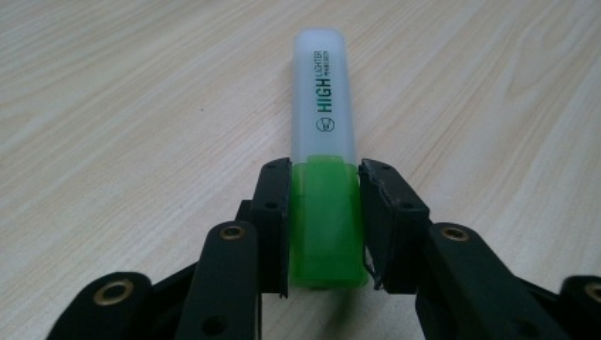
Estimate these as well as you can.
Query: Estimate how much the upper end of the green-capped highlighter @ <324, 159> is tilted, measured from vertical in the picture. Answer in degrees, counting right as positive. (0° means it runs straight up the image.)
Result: -2
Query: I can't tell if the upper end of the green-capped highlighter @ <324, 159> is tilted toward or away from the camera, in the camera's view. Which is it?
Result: Away from the camera.
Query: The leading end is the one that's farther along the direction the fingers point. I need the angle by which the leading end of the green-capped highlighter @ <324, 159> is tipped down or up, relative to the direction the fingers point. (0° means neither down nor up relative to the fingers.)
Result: Up by 44°.
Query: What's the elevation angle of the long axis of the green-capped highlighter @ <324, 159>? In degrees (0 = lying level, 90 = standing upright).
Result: 3°.
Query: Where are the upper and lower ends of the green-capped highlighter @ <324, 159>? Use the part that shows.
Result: <320, 29> and <328, 286>
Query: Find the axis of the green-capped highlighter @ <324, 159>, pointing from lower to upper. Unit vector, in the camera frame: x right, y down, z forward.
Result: (0.01, -0.87, 0.48)
